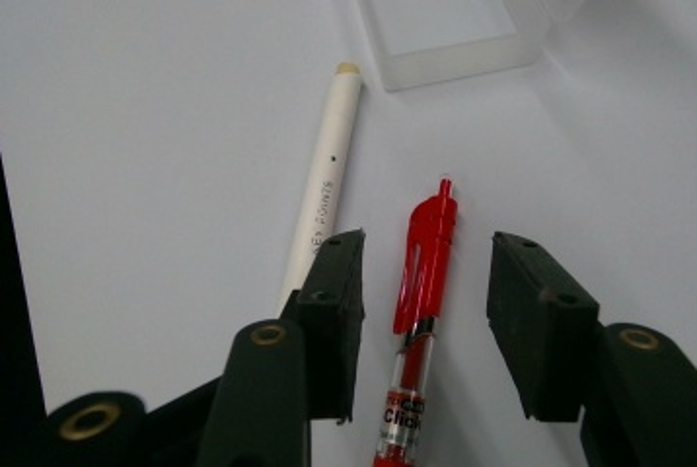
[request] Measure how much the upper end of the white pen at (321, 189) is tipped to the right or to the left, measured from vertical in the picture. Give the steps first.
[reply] Ends: upper (353, 63); lower (289, 310)
Result: 14 deg right
